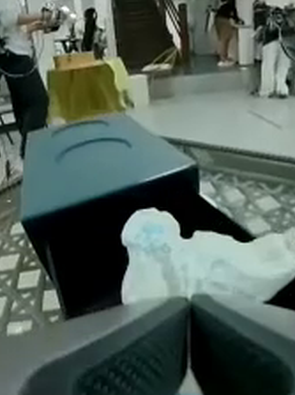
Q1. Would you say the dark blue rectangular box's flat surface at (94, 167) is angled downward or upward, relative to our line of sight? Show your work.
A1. Normal (right, down, forward): [-0.13, -0.84, -0.52]
Result: up

